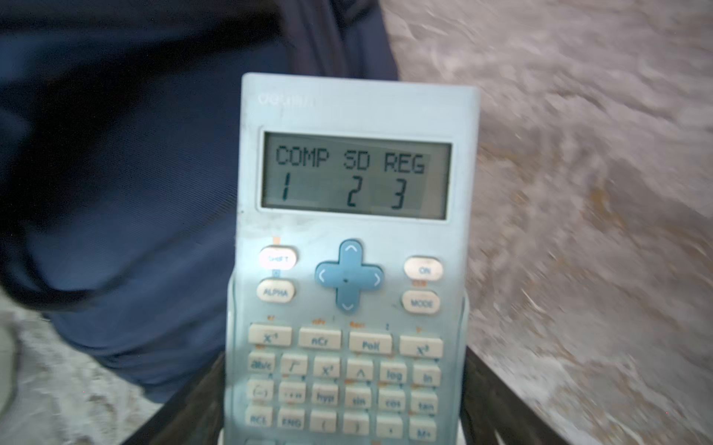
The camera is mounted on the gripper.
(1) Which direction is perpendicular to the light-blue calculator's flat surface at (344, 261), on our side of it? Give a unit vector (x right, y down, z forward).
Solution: [0.05, 0.04, -1.00]
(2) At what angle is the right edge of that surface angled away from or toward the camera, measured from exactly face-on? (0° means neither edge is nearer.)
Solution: 0 degrees
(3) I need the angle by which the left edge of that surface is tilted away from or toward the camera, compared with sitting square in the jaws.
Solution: Away by 2 degrees
